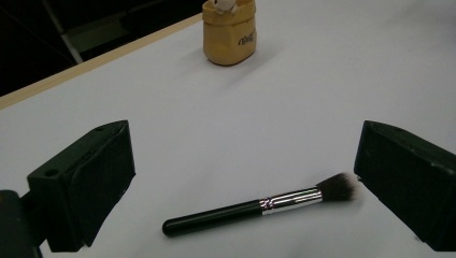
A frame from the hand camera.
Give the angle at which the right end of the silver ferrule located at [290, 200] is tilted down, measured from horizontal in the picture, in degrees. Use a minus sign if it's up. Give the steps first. Ends: right [321, 193]; left [260, 207]
Result: -13
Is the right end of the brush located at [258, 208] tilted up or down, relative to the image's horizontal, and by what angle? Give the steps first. Ends: right [358, 184]; left [162, 230]
Result: 13° up
